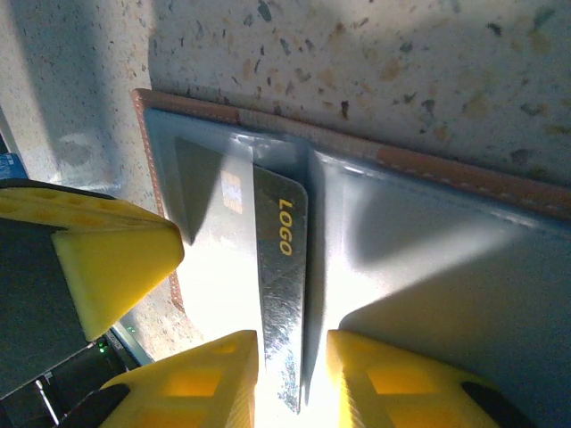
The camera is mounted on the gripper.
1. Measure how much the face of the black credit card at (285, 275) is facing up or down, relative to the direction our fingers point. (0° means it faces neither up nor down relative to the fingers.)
down by 3 deg
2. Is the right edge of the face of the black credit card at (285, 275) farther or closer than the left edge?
closer
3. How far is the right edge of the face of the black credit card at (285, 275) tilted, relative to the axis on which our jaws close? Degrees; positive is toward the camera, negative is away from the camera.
44
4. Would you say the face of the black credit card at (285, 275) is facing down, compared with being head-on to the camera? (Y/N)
Y
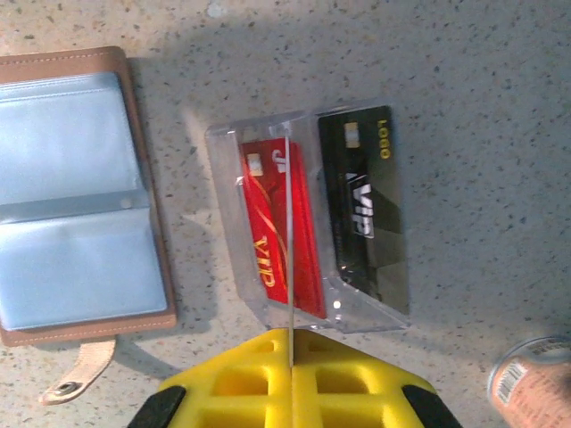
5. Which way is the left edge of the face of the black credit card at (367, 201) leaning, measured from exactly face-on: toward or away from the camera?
away from the camera
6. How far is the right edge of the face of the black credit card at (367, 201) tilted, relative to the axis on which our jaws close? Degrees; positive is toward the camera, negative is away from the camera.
60
